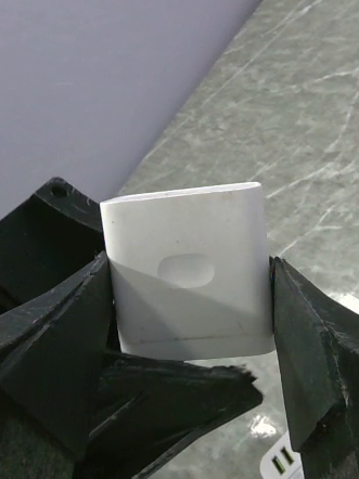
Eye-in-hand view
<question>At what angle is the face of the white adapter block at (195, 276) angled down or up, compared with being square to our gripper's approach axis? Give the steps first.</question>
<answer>Normal (right, down, forward): [-0.11, 0.21, -0.97]
Fingers: [0.05, -0.80, 0.60]
Result: up by 41°</answer>
